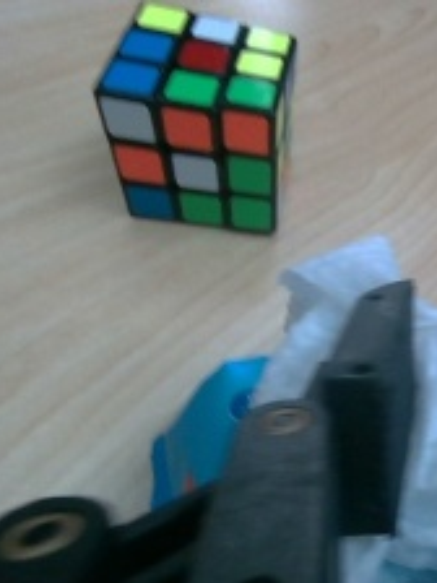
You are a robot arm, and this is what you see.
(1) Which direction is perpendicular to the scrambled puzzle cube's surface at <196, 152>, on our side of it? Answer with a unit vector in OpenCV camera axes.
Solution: x=-0.18, y=0.77, z=-0.61
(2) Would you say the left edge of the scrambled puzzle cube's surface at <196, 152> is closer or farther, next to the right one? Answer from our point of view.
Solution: farther
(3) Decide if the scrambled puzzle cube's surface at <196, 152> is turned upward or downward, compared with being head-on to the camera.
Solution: downward
